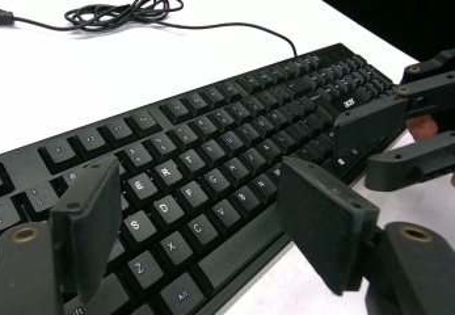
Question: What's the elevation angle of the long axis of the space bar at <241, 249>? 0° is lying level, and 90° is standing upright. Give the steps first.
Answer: Ends: right <282, 214>; left <199, 284>
Axis, left to right (right, down, forward): [0.65, -0.36, 0.67]
Up: [0.39, -0.60, -0.70]
Result: 0°

